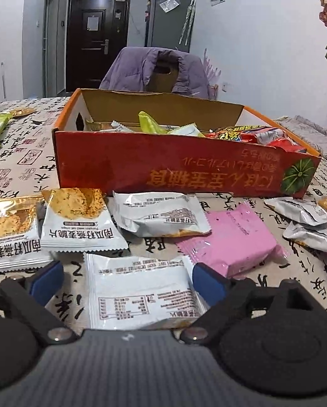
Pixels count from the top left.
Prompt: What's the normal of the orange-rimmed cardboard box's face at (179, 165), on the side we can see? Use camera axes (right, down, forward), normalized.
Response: (0.20, 0.65, -0.73)

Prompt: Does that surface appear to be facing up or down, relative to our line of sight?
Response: down

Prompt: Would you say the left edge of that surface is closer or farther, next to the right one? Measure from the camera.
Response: closer

